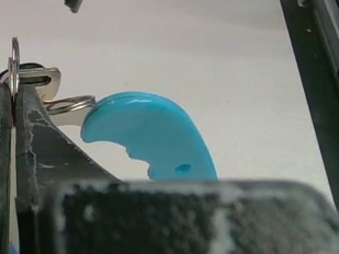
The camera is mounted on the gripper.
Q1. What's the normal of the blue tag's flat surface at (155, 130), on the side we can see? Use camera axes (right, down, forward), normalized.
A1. (0.38, 0.71, -0.59)

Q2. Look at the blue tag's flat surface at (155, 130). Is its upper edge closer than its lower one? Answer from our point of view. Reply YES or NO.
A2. YES

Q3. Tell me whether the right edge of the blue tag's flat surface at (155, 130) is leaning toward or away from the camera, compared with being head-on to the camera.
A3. away

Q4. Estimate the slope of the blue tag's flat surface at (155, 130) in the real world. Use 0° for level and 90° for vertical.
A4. 84°

